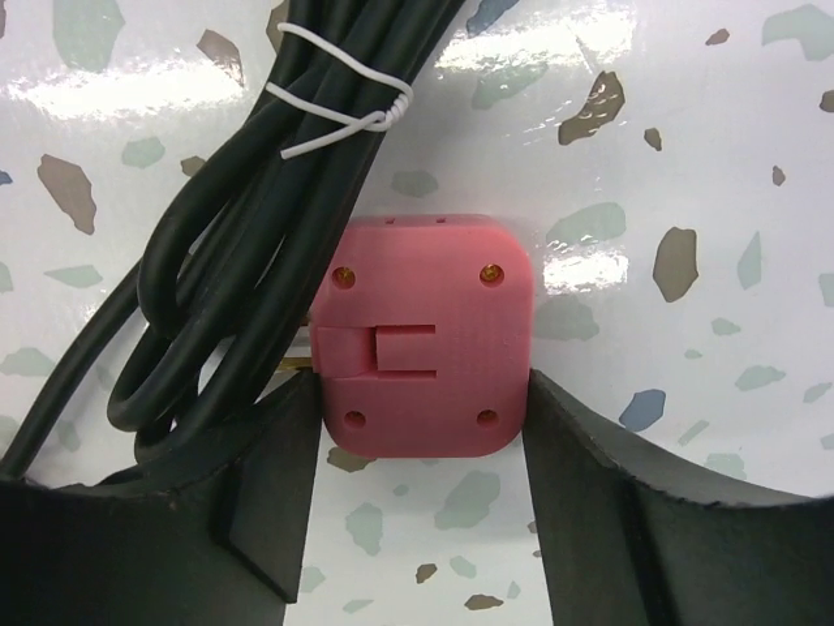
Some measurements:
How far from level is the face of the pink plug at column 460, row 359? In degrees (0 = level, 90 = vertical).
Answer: 1°
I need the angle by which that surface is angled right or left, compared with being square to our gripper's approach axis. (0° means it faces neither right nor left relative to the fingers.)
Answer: left by 2°
